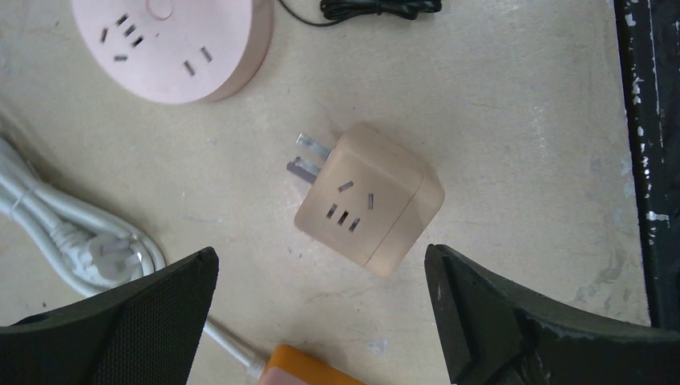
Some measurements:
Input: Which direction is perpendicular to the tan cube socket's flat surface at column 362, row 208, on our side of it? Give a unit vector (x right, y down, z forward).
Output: (-0.10, 0.27, -0.96)
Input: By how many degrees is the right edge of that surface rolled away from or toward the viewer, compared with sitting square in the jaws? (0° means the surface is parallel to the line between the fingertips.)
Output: 6 deg toward
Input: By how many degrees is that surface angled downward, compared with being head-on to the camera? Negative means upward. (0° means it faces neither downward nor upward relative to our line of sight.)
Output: 18
